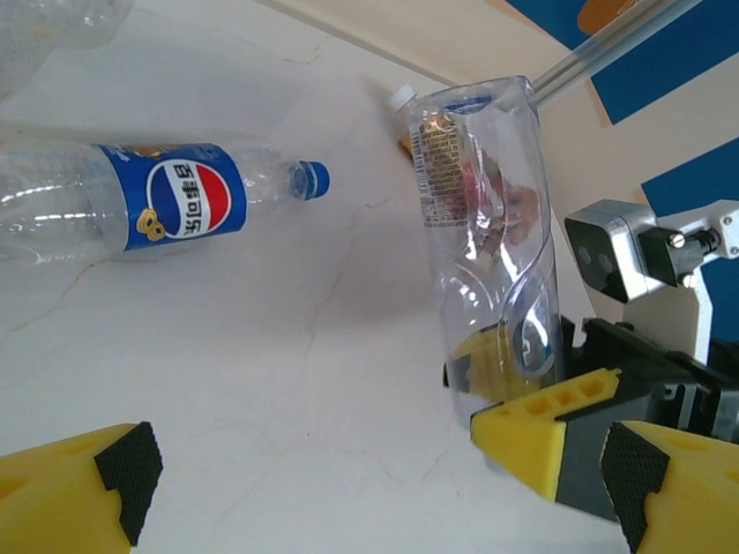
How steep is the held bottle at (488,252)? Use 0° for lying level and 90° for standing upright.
24°
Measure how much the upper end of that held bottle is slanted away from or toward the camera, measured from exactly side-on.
17° toward
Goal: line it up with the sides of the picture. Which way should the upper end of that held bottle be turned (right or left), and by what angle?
Turn it 8° right
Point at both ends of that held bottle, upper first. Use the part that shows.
(465,84) and (510,418)
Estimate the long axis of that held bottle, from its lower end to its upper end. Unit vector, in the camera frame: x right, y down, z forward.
(-0.20, -0.94, -0.27)
